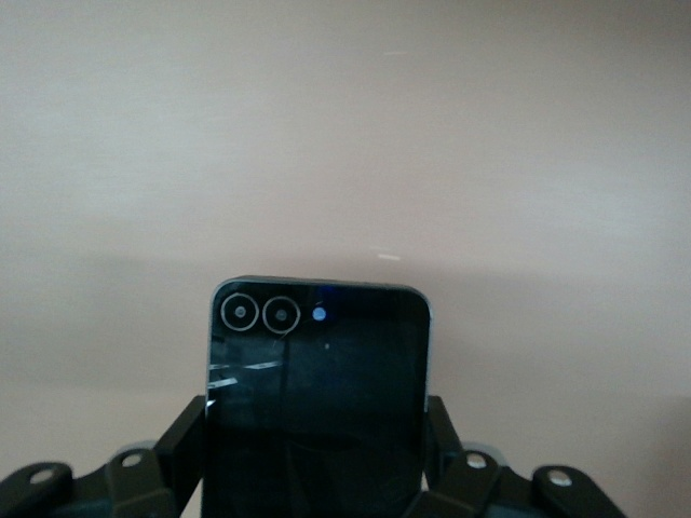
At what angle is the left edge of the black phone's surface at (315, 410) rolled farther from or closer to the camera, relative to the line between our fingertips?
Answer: 1° closer to the camera
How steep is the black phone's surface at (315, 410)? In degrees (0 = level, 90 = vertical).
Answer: 8°
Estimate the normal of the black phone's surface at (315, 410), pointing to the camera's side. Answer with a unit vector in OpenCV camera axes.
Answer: x=0.03, y=0.00, z=-1.00
